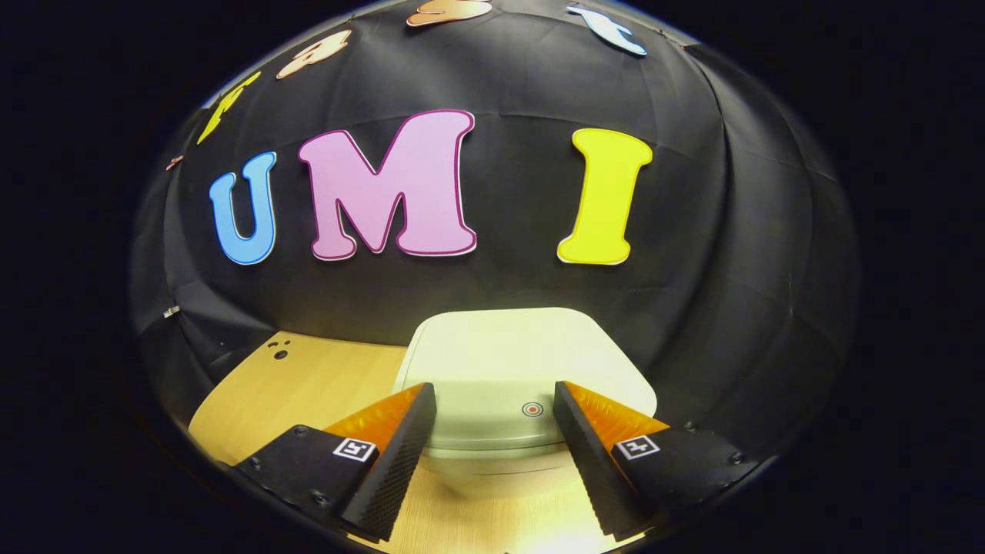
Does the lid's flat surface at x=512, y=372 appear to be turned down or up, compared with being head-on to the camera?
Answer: up
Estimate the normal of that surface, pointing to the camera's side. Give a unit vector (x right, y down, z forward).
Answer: [-0.01, -0.95, -0.31]
